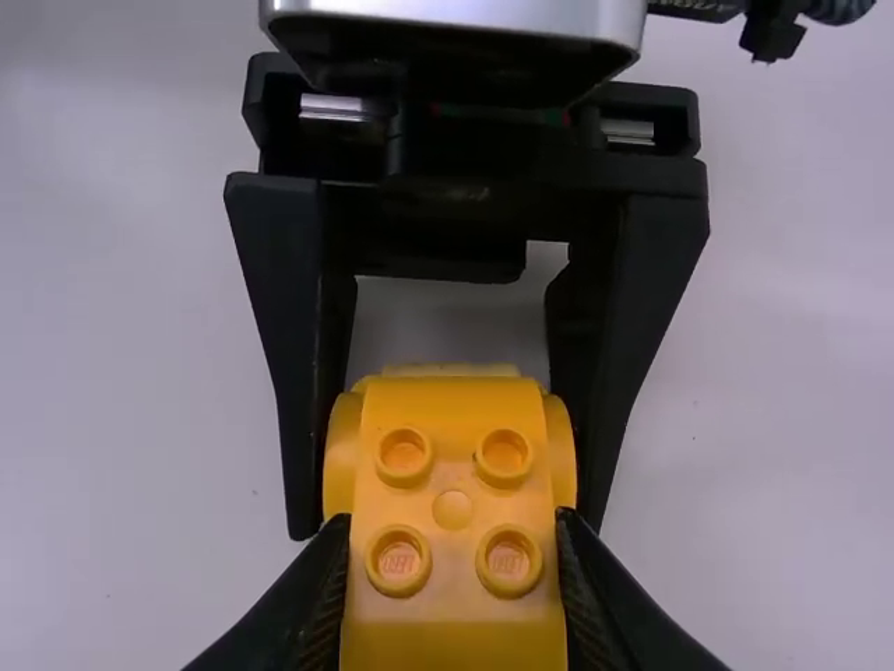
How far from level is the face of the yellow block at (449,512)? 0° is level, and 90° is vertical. 3°.
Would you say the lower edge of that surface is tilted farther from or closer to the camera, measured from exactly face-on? Closer.
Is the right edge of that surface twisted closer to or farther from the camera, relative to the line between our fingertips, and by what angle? 1° farther.
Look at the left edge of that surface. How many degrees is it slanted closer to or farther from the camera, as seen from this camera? 0°.
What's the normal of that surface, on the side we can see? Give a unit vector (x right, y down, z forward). x=0.00, y=-0.52, z=-0.85
